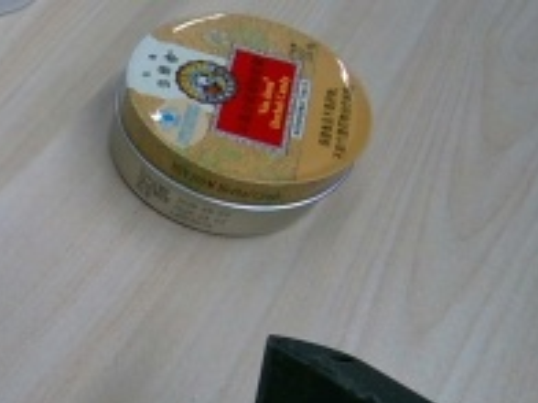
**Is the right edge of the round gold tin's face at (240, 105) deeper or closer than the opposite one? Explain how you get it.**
Normal (right, down, forward): x=0.40, y=-0.61, z=-0.69
Result: deeper

